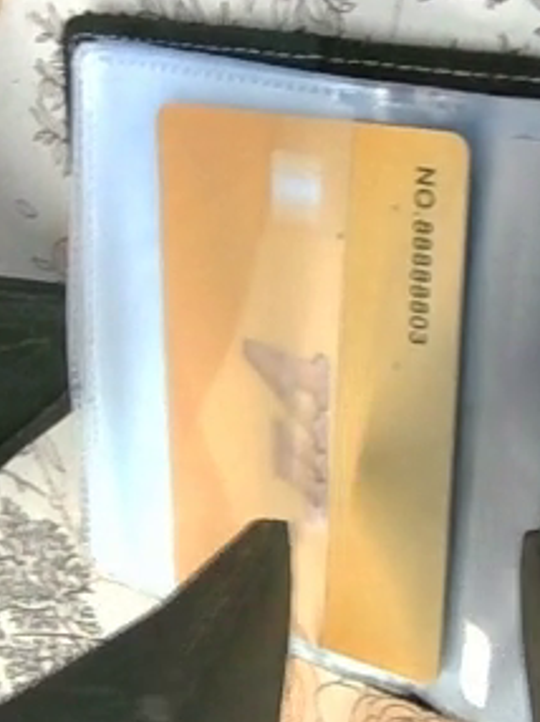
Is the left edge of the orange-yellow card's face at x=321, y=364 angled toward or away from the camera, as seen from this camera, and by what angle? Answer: Away from the camera by 36°.
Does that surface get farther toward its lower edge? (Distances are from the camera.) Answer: Yes.
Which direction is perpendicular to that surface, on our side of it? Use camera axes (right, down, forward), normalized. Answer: (-0.60, 0.24, -0.76)
